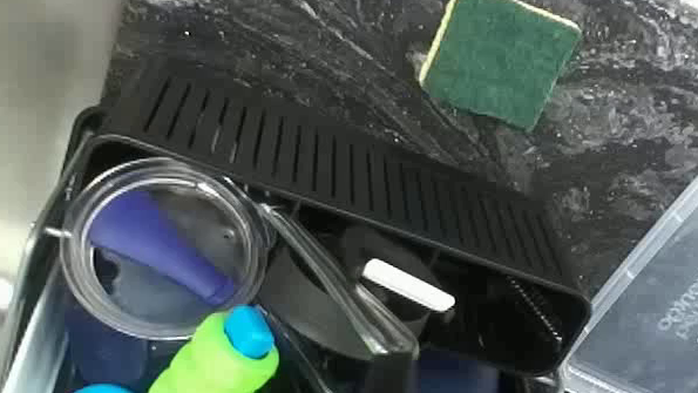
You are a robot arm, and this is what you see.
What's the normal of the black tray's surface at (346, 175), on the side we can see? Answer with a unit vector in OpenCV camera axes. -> (0.36, -0.84, -0.40)
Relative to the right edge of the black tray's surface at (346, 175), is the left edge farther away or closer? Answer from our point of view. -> closer
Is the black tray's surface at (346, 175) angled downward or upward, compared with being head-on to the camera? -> upward
